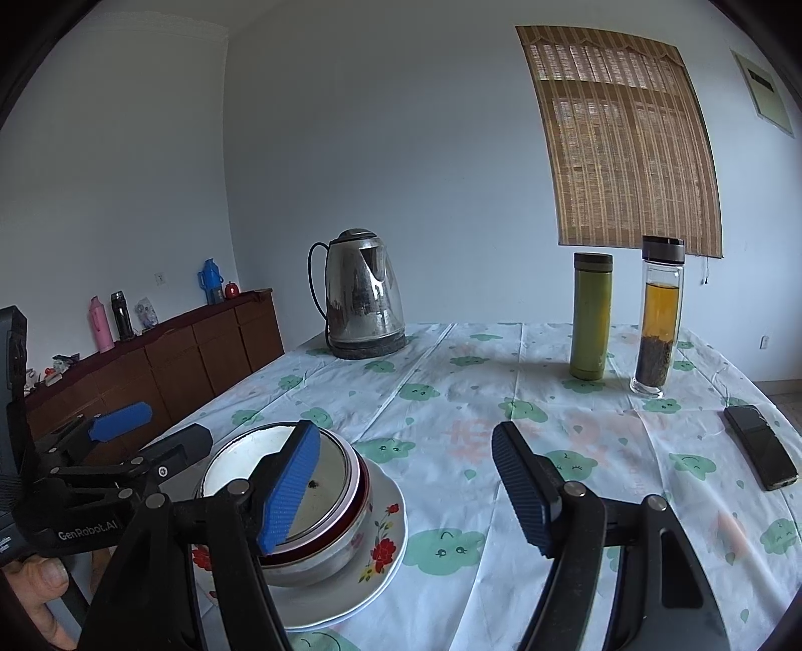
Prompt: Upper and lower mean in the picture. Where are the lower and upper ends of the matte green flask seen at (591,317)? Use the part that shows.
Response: (584,380) and (593,253)

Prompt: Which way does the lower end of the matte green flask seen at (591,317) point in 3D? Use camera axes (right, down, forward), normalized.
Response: (0.09, 0.96, 0.26)

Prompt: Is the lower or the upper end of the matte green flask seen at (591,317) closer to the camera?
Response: Upper

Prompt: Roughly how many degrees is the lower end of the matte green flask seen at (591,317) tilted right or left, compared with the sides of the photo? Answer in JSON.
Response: {"direction": "left", "degrees": 4}

